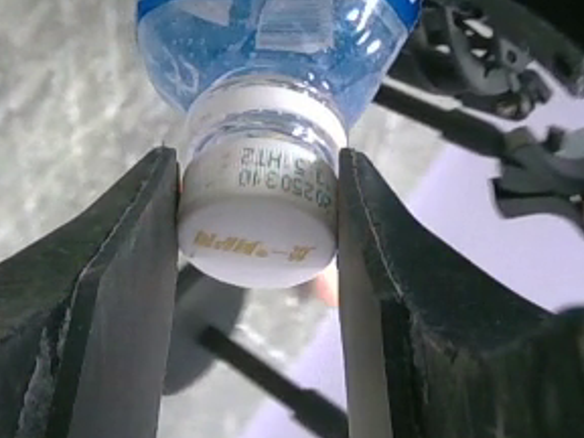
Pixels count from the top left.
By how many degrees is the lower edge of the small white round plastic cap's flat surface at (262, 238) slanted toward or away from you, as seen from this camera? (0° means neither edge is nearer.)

Away from me by 48 degrees

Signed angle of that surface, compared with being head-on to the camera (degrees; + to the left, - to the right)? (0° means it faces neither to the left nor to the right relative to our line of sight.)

3

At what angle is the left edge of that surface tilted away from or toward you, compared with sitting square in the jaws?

0 degrees

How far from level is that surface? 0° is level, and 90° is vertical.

53 degrees

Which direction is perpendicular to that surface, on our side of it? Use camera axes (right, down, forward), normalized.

[-0.01, 0.73, -0.68]

